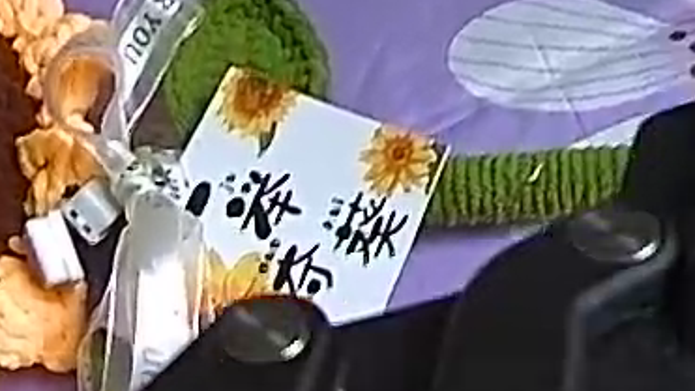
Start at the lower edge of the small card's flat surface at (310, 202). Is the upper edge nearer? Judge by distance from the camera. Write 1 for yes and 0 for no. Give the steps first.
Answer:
Normal (right, down, forward): (-0.26, -0.40, -0.88)
Result: 0
